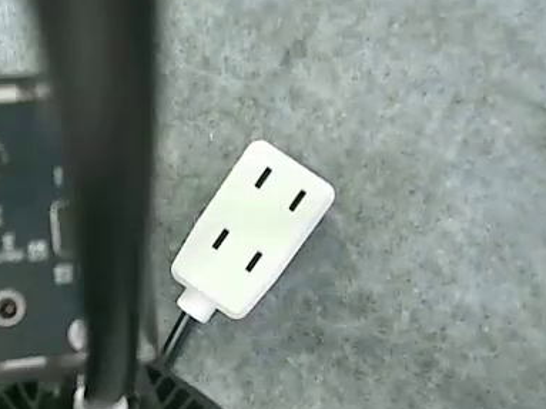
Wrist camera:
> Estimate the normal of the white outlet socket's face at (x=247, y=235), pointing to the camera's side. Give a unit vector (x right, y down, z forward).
[0.13, -0.13, -0.98]
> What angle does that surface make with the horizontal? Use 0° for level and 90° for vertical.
2°.
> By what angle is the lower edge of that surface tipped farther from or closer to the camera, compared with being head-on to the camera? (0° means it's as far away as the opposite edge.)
Closer by 5°.
